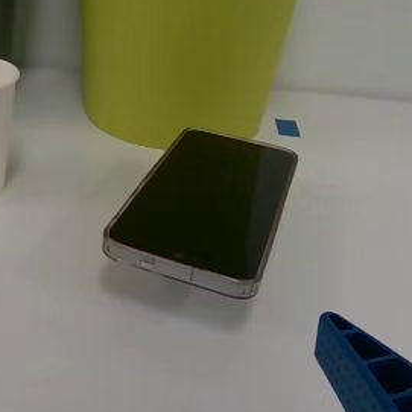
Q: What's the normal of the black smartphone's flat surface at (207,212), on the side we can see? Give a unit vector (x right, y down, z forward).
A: [0.16, -0.85, -0.51]
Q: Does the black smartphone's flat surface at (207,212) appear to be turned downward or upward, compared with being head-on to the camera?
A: Up.
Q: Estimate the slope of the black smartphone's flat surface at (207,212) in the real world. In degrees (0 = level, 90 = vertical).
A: 1 degree.
